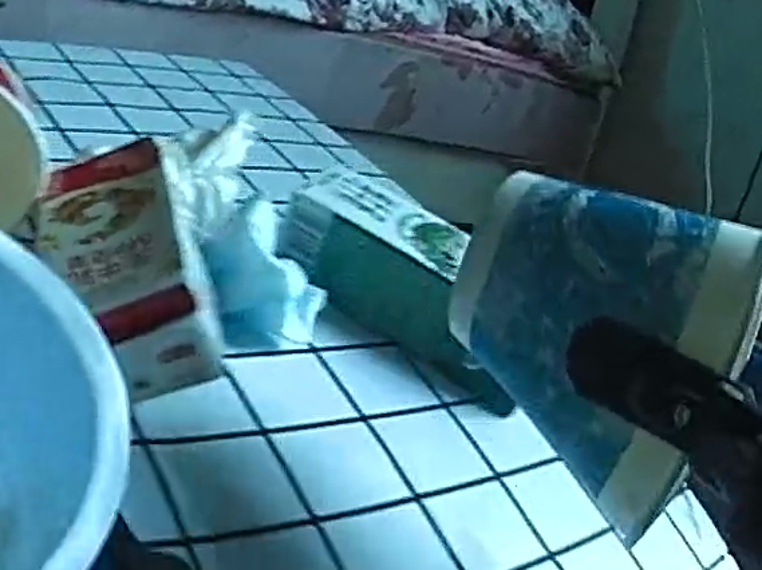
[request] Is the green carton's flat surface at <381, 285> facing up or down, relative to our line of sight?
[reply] down
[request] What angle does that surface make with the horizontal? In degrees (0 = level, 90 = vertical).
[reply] 89°
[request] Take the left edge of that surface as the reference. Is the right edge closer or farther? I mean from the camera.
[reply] closer
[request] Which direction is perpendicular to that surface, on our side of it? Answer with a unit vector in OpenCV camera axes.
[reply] [-0.32, 0.31, -0.90]
